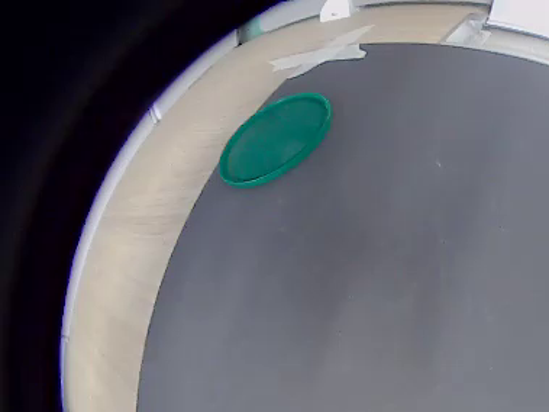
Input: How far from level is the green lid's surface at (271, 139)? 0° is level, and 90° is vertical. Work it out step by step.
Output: Normal (right, down, forward): [-0.39, -0.47, -0.79]
Up: [-0.38, -0.49, -0.79]
Result: 1°
